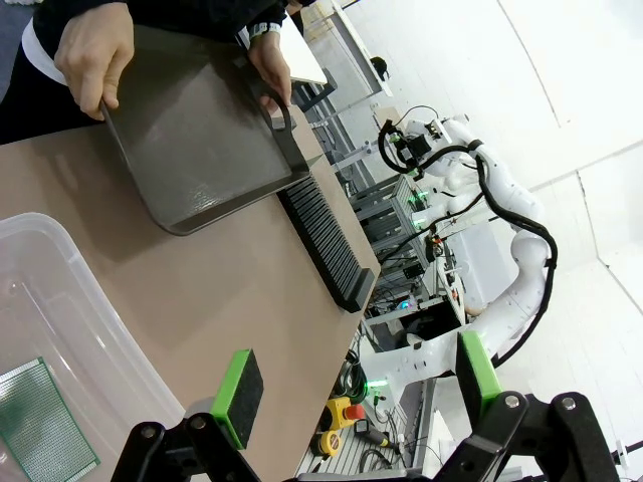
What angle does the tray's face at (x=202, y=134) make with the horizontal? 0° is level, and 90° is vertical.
3°.
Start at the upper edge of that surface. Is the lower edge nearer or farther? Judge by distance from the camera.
Nearer.
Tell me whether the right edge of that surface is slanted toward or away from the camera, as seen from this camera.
Away.
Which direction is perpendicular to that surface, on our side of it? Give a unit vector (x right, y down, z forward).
x=0.84, y=-0.30, z=-0.45
